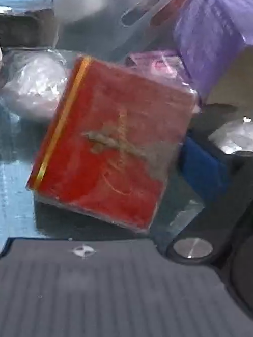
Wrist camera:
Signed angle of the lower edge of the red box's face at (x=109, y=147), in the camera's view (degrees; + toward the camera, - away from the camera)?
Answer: -1
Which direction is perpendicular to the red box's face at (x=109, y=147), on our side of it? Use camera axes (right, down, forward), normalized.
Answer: x=0.01, y=0.07, z=-1.00
